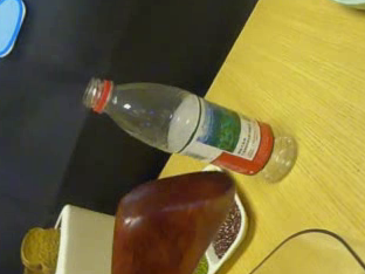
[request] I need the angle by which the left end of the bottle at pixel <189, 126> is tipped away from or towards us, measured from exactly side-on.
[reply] 13 degrees towards
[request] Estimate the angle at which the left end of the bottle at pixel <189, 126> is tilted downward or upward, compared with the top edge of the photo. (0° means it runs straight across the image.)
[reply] 20 degrees up
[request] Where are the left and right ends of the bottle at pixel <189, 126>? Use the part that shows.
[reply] <85, 90> and <293, 164>
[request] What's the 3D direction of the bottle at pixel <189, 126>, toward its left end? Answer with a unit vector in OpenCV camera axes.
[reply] x=-0.91, y=-0.36, z=-0.20
